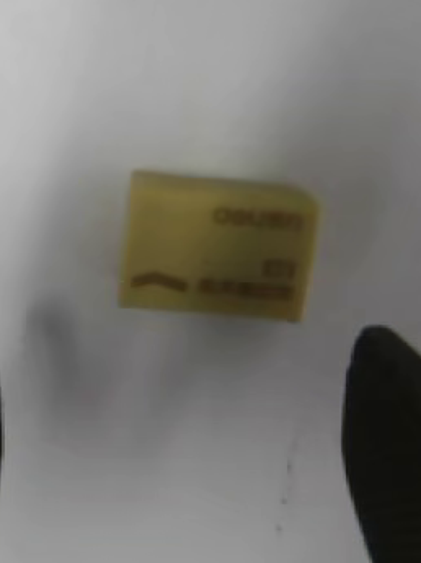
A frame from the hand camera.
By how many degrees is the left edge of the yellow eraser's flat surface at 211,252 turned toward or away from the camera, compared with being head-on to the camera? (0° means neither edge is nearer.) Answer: Toward the camera by 3 deg.
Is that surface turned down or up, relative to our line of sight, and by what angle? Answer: Down by 19 deg.
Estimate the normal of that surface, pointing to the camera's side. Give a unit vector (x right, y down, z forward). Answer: [0.05, 0.35, -0.93]
